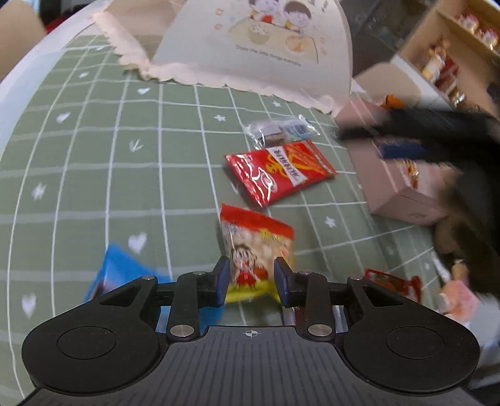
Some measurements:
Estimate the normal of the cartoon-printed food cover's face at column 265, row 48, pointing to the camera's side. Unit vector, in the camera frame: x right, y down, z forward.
(0.34, 0.42, -0.84)

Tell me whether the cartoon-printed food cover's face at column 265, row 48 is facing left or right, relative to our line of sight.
Right.

